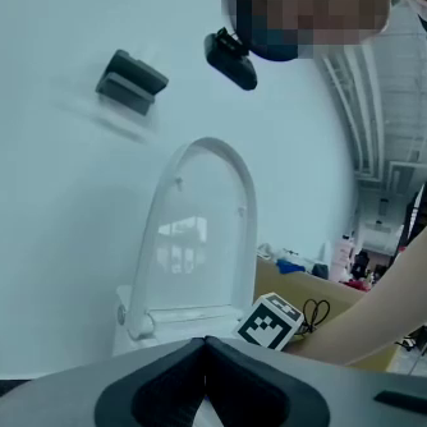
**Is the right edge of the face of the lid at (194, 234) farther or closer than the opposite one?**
farther

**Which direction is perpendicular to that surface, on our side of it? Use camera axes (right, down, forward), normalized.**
(0.69, -0.05, -0.72)

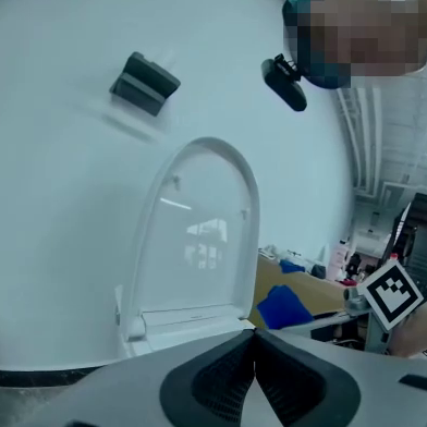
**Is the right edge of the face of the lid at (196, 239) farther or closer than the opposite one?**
farther

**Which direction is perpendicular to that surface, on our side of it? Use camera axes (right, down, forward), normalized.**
(0.60, -0.04, -0.80)

